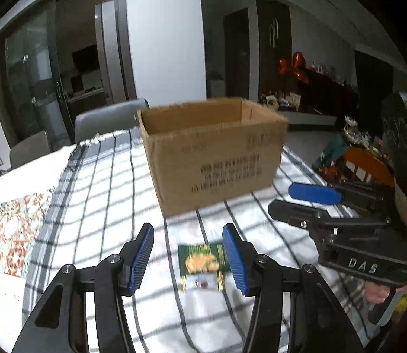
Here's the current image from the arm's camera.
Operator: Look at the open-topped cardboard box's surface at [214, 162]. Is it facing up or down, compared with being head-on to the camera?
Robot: down
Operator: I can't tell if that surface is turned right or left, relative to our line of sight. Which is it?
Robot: right
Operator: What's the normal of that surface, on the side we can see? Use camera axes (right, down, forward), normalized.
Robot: x=0.36, y=0.60, z=-0.71
